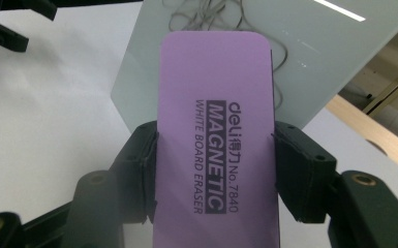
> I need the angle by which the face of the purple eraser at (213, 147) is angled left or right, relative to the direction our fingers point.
4° left
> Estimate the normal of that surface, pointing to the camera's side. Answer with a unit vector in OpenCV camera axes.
(-0.03, -0.10, -0.99)
